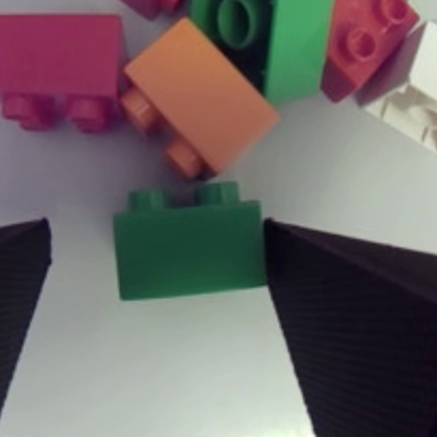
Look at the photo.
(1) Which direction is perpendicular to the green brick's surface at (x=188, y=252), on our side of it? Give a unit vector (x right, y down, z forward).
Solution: x=0.13, y=0.07, z=-0.99
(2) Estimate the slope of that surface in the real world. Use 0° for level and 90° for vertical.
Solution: 3 degrees
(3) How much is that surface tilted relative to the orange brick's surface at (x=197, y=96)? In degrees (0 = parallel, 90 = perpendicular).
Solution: 3 degrees
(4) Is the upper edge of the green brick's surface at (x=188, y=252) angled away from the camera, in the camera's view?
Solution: No
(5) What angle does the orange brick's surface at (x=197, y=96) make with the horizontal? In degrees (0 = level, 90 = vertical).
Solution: 3 degrees
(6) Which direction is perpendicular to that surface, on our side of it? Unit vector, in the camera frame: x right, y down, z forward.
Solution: x=0.09, y=0.06, z=-0.99
